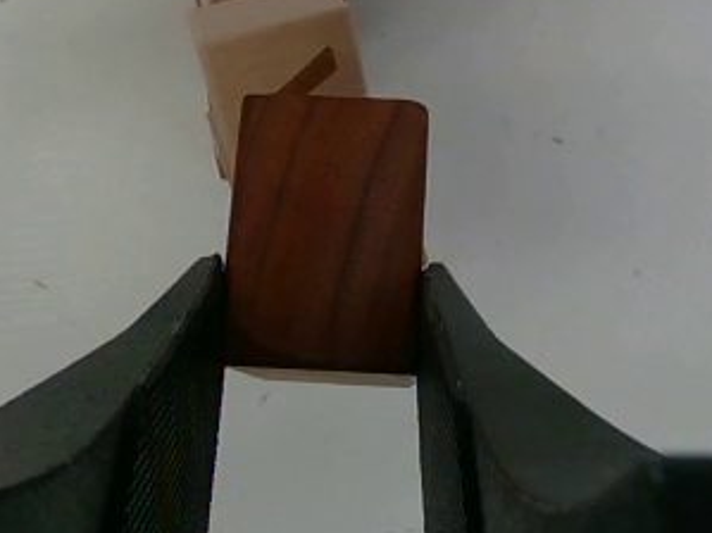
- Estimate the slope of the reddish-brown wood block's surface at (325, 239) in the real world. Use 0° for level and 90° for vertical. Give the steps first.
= Normal (right, down, forward): [0.09, -0.15, -0.99]
Up: [0.24, 0.46, -0.85]
Result: 37 deg
